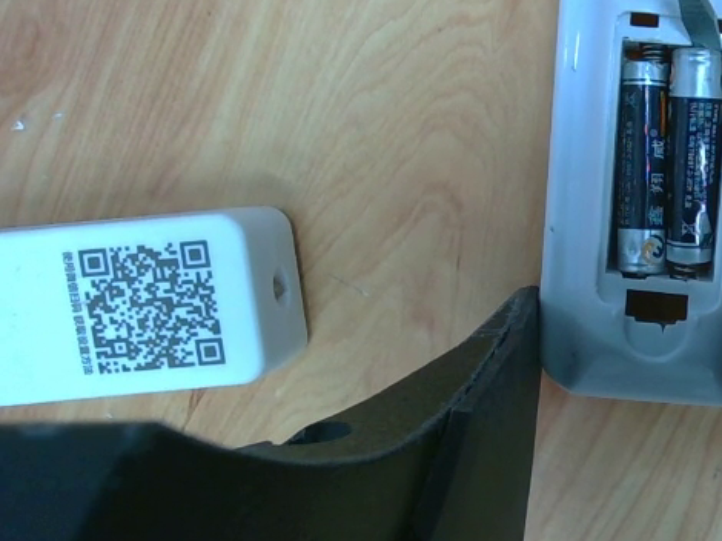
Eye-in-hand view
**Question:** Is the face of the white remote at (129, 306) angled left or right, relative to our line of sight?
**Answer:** Left.

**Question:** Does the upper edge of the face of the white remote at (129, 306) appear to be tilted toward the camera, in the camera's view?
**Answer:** Yes.

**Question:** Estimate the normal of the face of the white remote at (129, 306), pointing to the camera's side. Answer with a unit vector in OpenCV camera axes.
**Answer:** [-0.38, 0.17, -0.91]

